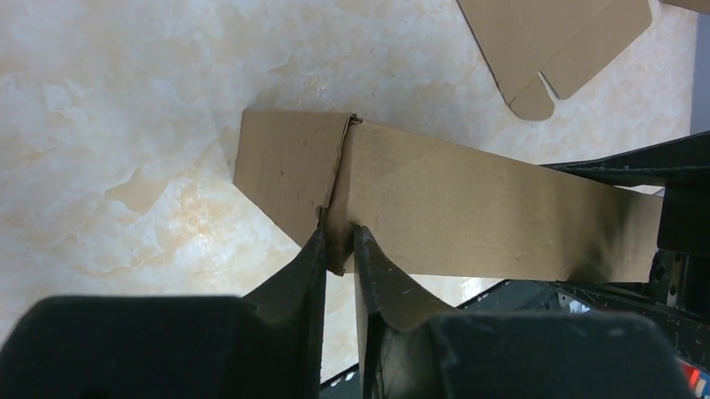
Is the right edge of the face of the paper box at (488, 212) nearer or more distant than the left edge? more distant
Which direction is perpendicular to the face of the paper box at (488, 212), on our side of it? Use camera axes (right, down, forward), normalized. [0.49, 0.13, -0.86]
